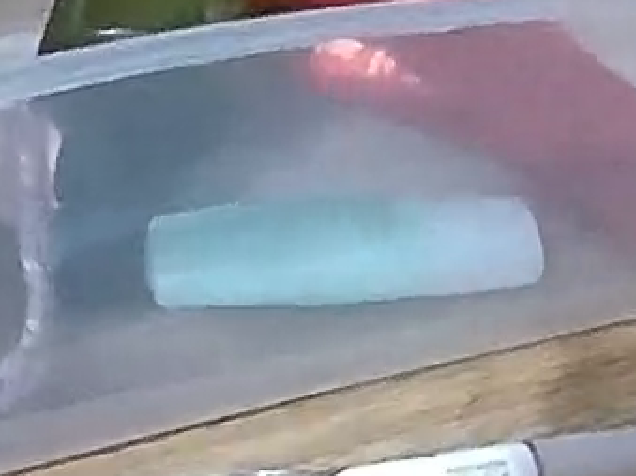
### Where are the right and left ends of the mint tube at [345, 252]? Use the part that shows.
[544, 241] and [146, 268]

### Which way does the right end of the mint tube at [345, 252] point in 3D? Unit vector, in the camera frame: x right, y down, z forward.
(0.91, -0.06, 0.41)

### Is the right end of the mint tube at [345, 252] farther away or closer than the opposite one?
farther away

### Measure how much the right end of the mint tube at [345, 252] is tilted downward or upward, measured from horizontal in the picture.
upward by 4°

